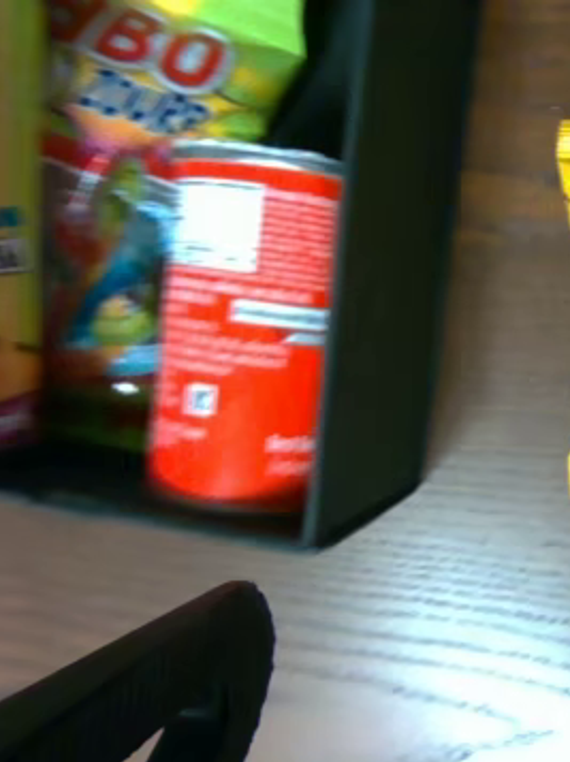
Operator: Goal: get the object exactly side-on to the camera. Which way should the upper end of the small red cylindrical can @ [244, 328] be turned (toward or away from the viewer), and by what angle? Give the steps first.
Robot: Ends: upper [261, 143]; lower [228, 511]
Axis, lower to upper (right, down, forward): [0.08, -0.99, -0.12]
Result: turn it 4 degrees away from the viewer
